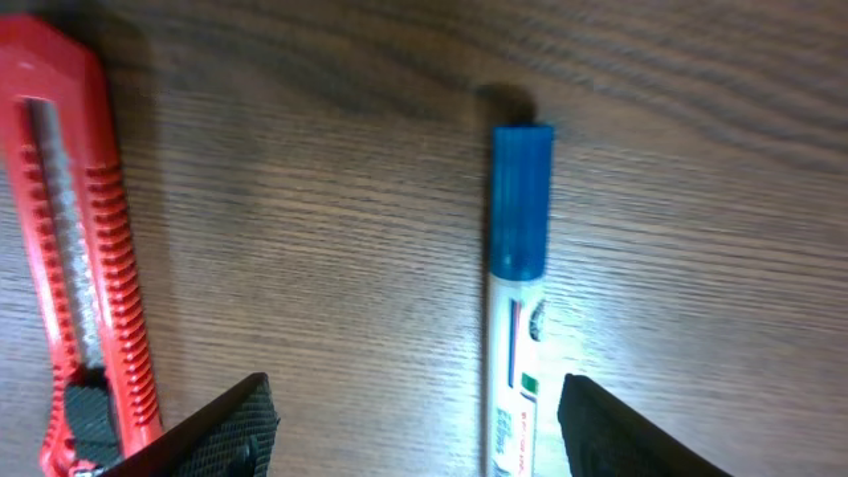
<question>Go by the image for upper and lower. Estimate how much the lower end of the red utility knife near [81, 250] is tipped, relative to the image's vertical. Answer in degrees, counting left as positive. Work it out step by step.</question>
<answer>Ends: lower [114, 466]; upper [44, 19]
Result: -9</answer>
